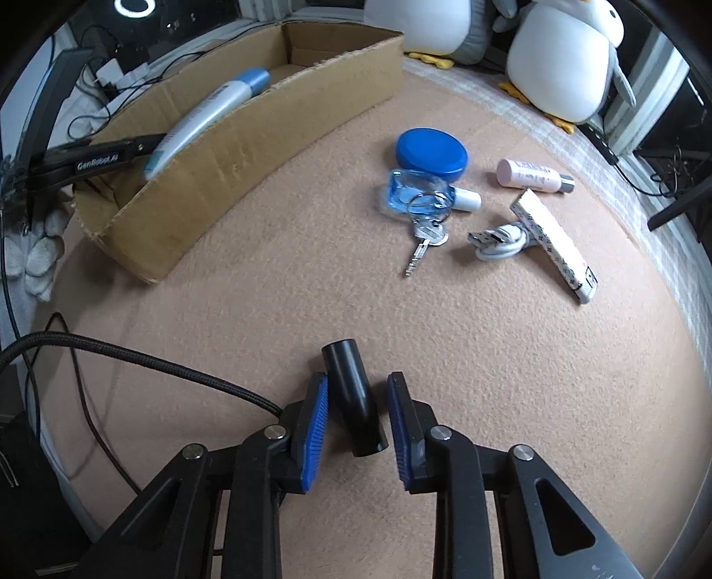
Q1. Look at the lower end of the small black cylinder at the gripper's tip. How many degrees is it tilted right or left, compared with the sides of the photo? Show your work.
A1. Ends: lower [373, 453]; upper [335, 342]
Result: 19 deg right

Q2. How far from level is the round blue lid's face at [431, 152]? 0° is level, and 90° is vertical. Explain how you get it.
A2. Normal (right, down, forward): x=-0.01, y=-0.31, z=-0.95
Up: x=-0.01, y=-0.35, z=-0.94
Result: 3 deg

